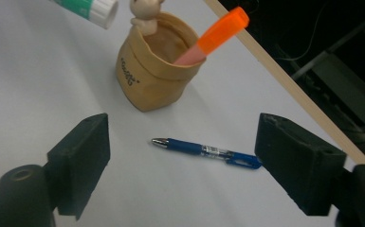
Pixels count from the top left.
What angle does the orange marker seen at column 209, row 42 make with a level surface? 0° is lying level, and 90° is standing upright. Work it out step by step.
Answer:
Ends: right column 245, row 13; left column 177, row 68
Axis, left to right (right, down, forward): x=0.71, y=-0.43, z=-0.56
Up: x=0.42, y=-0.51, z=-0.75
Result: 70 degrees
